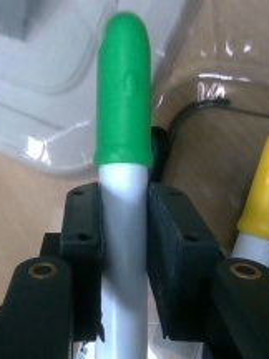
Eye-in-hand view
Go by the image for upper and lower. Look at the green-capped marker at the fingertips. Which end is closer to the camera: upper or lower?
Lower
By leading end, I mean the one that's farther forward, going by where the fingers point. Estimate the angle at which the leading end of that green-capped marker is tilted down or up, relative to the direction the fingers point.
Up by 67 deg
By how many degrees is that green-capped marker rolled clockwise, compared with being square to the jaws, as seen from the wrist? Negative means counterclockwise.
1
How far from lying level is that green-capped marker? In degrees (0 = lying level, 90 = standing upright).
3 deg
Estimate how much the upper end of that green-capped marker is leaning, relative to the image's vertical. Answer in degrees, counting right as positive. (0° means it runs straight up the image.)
1
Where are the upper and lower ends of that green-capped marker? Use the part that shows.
x=127, y=12 and x=124, y=167
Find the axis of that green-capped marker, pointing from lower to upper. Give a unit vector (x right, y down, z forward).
x=0.01, y=-0.99, z=0.15
